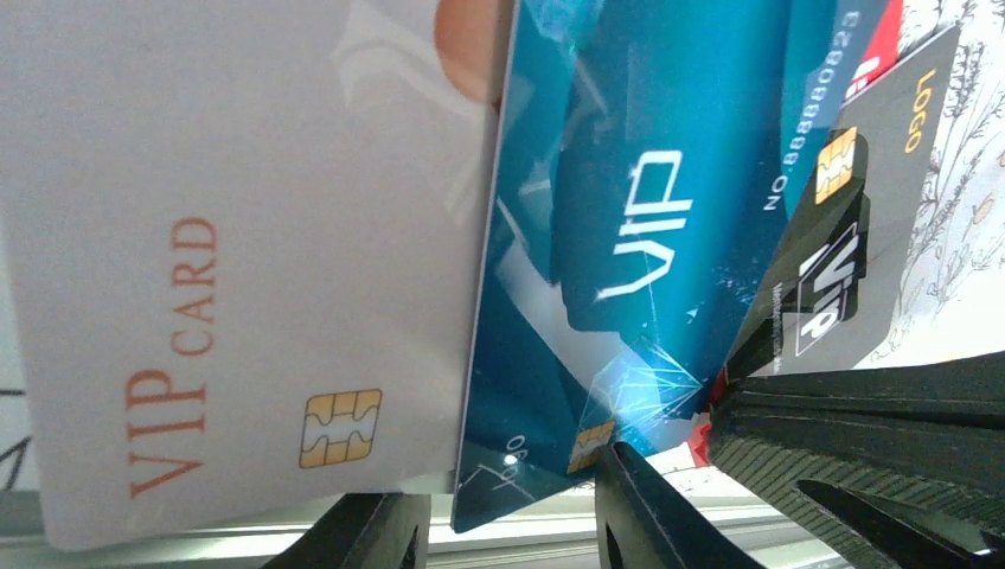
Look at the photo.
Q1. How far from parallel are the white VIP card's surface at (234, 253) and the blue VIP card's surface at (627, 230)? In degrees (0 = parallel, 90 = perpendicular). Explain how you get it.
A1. Normal (right, down, forward): x=0.46, y=0.48, z=-0.75
Other normal: x=0.45, y=0.51, z=-0.73
Result: 2 degrees.

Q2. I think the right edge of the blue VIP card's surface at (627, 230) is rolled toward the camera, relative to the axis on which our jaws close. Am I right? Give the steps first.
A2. Normal (right, down, forward): x=0.45, y=0.51, z=-0.73
Line between the fingertips: x=1.00, y=-0.01, z=-0.03
Result: No.

